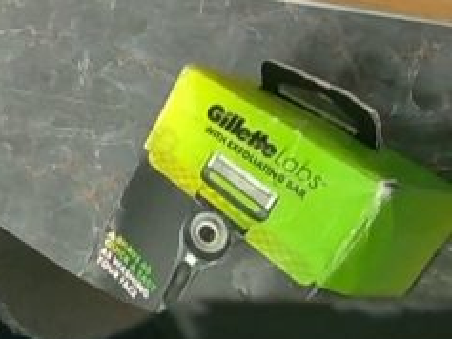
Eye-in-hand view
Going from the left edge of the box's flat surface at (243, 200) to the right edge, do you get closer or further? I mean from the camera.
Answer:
Closer
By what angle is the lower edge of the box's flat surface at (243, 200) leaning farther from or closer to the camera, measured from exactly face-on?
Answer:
Closer by 4°
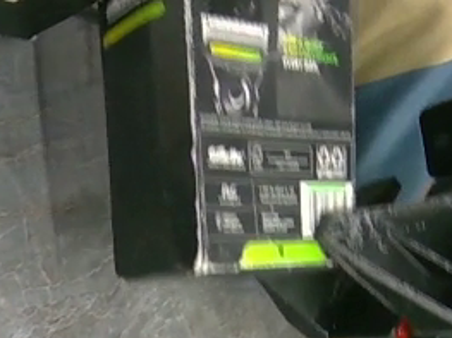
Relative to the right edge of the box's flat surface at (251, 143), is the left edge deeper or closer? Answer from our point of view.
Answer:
Closer
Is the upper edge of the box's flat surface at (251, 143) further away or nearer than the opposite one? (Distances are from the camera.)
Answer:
Further away
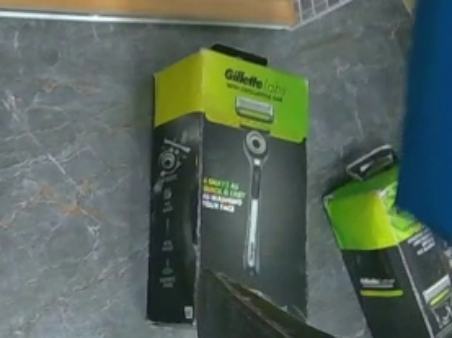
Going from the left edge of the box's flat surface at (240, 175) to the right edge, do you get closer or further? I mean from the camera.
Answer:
Further
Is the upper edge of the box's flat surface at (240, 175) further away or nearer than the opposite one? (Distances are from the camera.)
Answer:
Further away
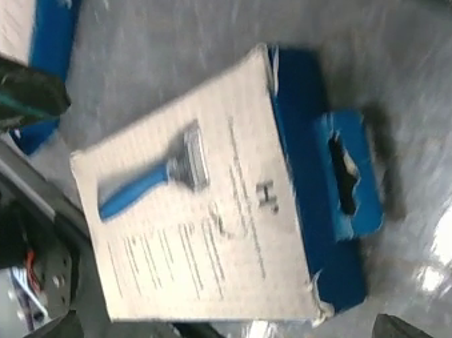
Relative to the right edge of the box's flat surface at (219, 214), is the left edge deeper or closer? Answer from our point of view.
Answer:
Deeper
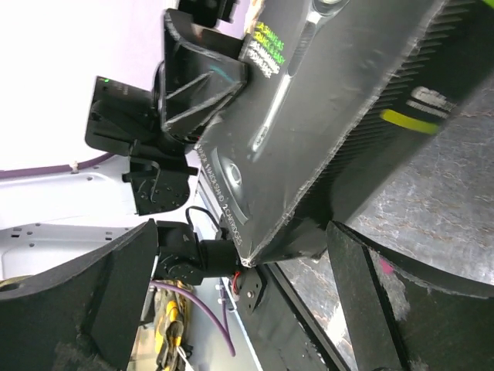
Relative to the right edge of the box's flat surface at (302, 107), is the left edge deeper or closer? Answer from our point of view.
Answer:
Deeper
